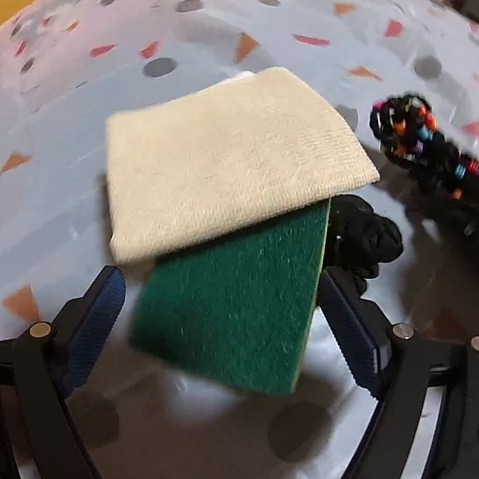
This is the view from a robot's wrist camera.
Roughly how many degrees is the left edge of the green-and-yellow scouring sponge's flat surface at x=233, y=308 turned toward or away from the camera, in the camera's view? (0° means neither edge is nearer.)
15 degrees away from the camera
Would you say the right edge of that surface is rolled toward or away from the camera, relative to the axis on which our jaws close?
toward the camera
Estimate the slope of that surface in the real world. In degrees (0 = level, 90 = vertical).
17 degrees
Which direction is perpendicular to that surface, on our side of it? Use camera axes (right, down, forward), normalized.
x=-0.25, y=-0.24, z=-0.94
